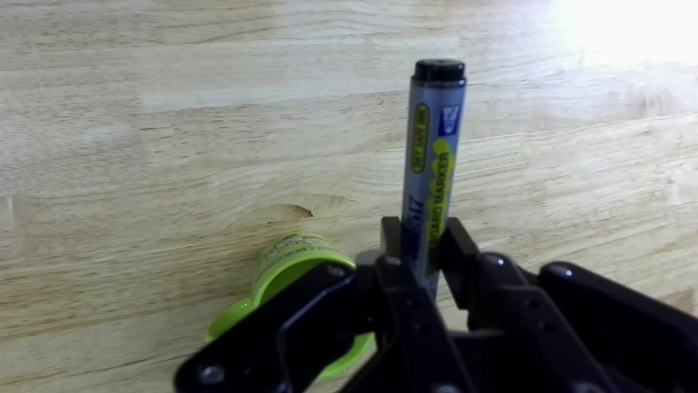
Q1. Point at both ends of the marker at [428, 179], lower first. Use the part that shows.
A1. [417, 296] and [440, 59]

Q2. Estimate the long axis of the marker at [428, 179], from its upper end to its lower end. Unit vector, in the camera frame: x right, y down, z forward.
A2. [0.00, 0.89, 0.45]

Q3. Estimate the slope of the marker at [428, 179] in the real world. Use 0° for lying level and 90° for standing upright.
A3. 21°.

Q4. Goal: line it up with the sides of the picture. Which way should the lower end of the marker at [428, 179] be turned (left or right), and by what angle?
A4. Turn it right by 5°.

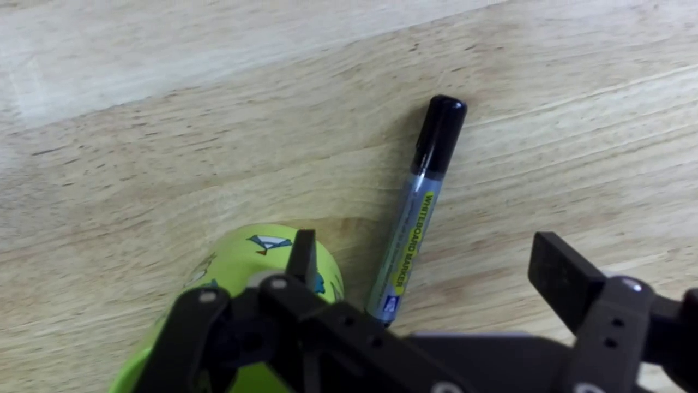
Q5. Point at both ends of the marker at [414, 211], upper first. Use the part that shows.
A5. [450, 97] and [379, 323]

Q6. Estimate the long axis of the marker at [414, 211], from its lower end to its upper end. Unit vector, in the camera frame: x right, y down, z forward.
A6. [0.25, -0.93, -0.27]

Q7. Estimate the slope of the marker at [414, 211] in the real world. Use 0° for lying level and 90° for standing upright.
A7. 1°.

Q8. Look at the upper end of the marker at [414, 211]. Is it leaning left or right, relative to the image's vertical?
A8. Right.

